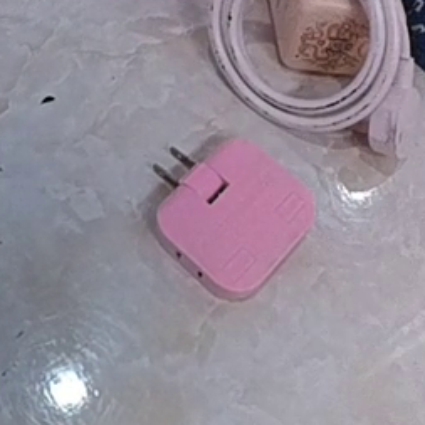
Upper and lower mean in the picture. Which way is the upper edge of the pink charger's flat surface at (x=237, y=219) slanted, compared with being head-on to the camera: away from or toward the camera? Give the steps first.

Normal (right, down, forward): (0.14, -0.38, -0.91)
Result: away from the camera

